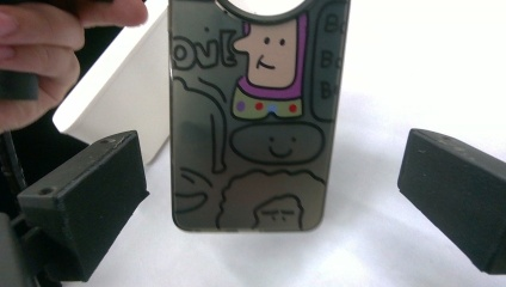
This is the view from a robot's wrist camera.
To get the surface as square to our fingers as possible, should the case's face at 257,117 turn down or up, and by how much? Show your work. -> Normal (right, down, forward): [0.09, 0.23, -0.97]
Fingers: [-0.01, -0.29, 0.96]
Result: turn it down by 4 degrees
